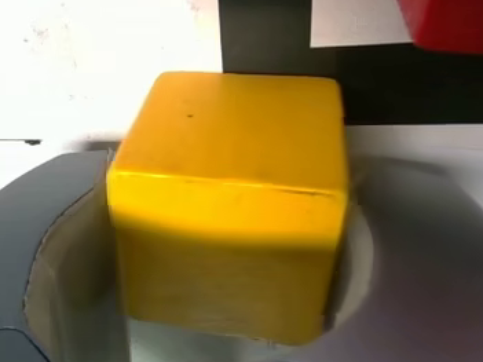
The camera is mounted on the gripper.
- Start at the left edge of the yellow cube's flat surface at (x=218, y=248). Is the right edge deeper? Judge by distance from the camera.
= nope
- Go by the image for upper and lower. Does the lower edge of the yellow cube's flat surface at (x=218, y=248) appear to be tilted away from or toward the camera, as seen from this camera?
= away
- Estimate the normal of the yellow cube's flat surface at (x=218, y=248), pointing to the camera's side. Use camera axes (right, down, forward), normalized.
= x=-0.11, y=0.53, z=-0.84
